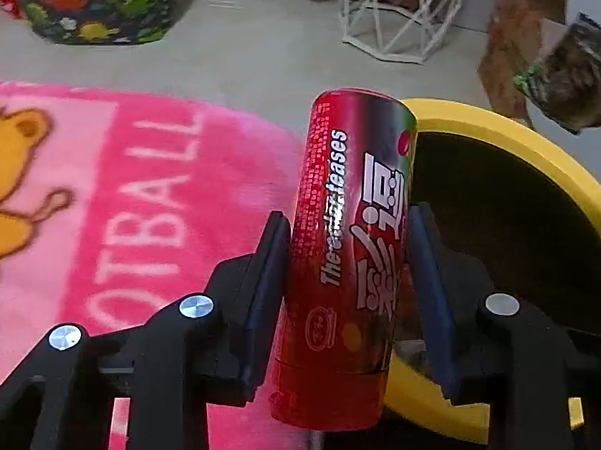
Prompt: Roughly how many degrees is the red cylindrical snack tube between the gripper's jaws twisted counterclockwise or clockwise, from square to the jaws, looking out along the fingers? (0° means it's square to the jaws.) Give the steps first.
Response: Ends: upper (366,90); lower (322,432)
Axis, lower to upper (right, down, forward): [0.14, -0.99, 0.07]
Fingers: [0.08, -0.49, 0.87]
Result: clockwise by 9 deg

